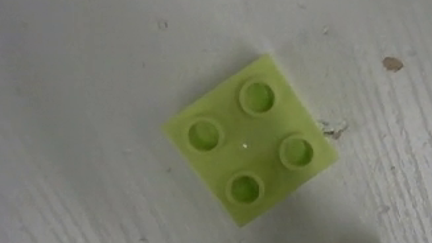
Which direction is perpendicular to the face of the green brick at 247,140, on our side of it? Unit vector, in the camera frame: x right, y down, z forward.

(-0.10, 0.04, -0.99)

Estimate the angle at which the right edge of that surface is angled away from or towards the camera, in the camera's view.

towards by 2 degrees

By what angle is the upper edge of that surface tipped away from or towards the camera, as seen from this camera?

towards by 4 degrees

